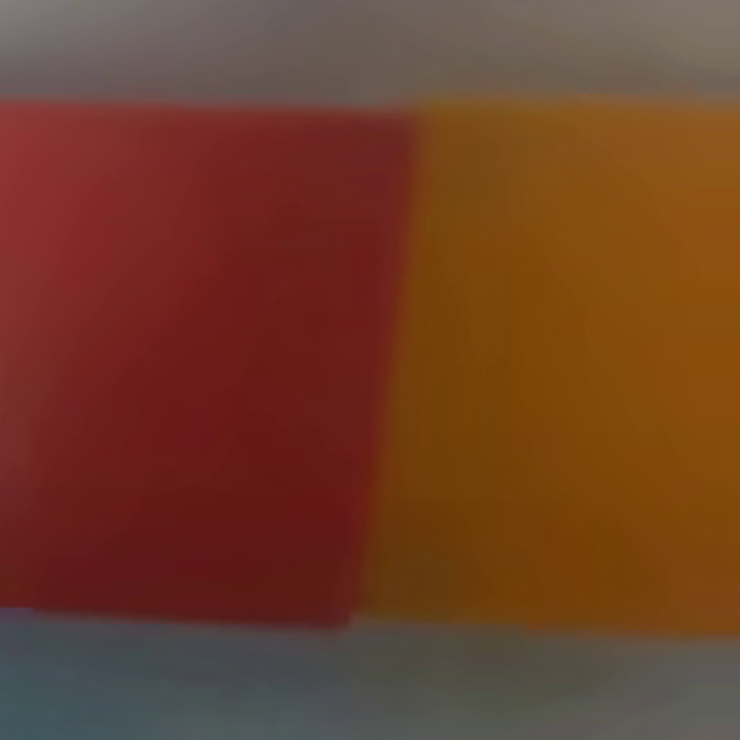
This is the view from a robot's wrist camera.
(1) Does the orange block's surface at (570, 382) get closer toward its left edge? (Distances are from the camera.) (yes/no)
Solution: Yes
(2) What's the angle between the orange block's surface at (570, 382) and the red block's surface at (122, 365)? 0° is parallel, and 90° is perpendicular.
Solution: 2 degrees
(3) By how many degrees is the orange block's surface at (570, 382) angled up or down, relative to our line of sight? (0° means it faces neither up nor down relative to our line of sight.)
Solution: Down by 6 degrees
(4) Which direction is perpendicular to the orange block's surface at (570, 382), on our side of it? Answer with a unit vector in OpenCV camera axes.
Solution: [0.14, 0.09, -0.99]
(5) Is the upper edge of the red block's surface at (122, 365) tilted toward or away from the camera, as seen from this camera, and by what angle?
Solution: Toward the camera by 4 degrees
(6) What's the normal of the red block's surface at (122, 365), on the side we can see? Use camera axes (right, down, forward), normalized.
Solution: [0.17, 0.07, -0.98]
